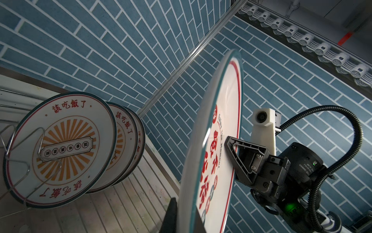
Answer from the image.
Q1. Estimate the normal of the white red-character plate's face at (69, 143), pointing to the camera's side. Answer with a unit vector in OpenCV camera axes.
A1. (0.03, -0.40, -0.92)

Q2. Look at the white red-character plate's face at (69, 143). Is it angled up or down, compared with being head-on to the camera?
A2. Up.

